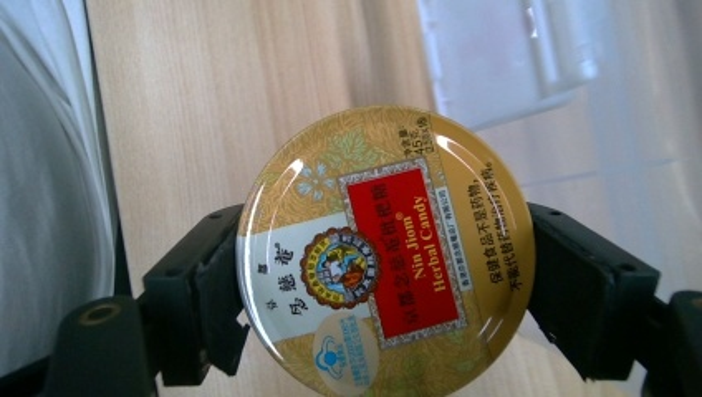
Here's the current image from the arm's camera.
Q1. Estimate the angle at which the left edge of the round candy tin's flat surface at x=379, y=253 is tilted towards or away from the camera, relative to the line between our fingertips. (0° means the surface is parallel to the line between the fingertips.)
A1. 3 degrees towards

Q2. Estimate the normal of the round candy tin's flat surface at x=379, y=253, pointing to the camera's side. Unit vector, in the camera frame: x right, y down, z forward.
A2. x=0.05, y=-0.04, z=-1.00

